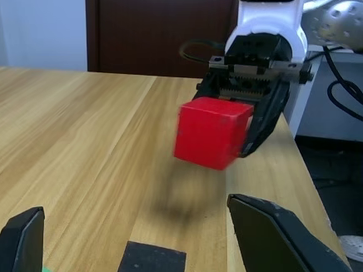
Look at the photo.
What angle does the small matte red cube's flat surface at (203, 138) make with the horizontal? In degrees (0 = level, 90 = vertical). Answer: 84 degrees
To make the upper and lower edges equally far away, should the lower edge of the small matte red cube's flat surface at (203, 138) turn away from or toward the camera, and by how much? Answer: Turn it toward the camera by 13 degrees
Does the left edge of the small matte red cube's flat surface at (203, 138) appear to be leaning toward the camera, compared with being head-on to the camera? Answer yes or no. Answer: No
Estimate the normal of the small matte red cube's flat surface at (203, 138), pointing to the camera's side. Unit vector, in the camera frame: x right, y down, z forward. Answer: [-0.41, 0.20, -0.89]
